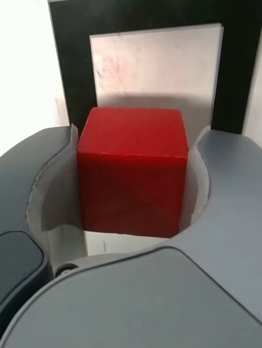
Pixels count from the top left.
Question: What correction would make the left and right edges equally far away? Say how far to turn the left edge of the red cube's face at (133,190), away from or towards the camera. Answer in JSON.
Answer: {"turn": "towards", "degrees": 4}

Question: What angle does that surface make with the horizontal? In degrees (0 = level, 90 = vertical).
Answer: 8°

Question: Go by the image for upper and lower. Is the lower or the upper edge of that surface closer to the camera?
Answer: upper

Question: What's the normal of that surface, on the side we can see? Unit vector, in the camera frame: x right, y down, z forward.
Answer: x=-0.06, y=0.53, z=-0.85

